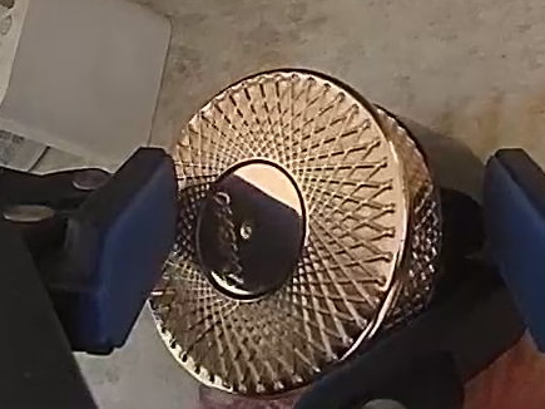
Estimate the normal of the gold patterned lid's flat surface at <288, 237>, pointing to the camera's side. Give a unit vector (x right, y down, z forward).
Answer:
x=-0.53, y=-0.17, z=-0.83
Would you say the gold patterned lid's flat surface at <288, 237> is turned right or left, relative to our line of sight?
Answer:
Left.
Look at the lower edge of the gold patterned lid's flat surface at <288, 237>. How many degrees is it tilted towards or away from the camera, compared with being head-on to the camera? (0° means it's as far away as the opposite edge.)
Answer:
10° towards.
